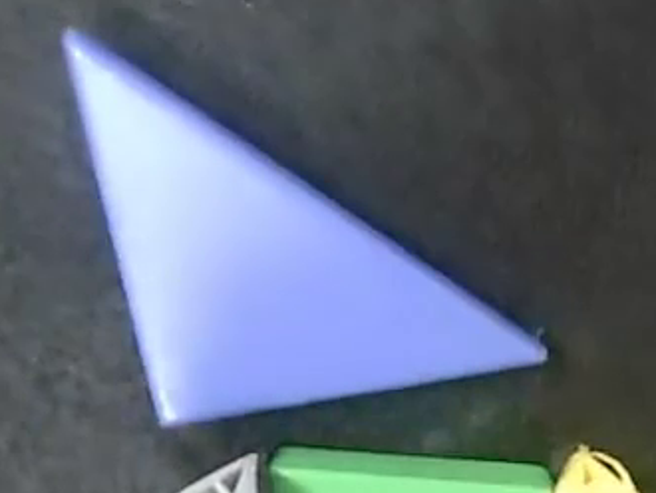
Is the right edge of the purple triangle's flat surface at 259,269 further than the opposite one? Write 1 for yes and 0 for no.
0

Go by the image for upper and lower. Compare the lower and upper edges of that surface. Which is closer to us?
the upper edge

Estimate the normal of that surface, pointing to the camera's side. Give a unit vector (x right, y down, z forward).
(-0.11, 0.16, -0.98)

